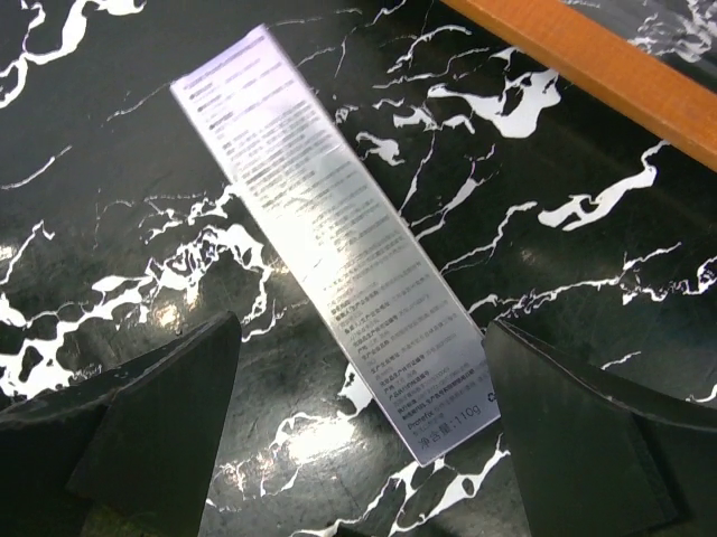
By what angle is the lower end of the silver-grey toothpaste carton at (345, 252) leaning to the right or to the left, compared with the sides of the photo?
34 degrees right

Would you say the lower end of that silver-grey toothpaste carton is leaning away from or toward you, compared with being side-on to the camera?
toward

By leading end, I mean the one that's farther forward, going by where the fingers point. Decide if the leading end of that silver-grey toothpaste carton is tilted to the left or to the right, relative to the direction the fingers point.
left

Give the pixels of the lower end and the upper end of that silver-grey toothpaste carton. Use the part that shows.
(470, 437) and (212, 56)

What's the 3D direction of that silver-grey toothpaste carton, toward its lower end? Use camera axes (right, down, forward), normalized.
(0.56, 0.82, -0.13)

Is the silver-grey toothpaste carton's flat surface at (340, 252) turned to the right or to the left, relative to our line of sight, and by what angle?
8 degrees left

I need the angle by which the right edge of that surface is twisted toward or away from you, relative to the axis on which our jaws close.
5 degrees toward

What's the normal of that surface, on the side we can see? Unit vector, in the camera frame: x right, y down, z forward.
(-0.10, -0.09, -0.99)

